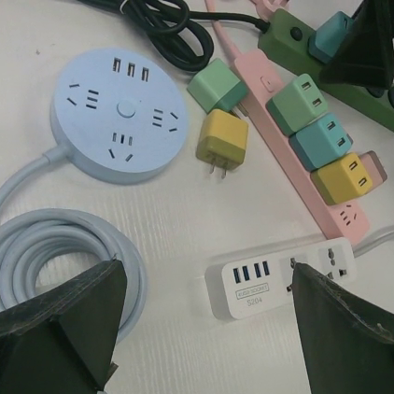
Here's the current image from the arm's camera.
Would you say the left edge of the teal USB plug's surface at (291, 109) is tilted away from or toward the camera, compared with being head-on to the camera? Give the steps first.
Normal (right, down, forward): (-0.72, 0.48, -0.51)
Result: away
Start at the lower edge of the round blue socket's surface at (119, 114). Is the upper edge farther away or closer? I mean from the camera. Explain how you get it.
Normal (right, down, forward): (0.41, -0.25, -0.88)
Result: farther away
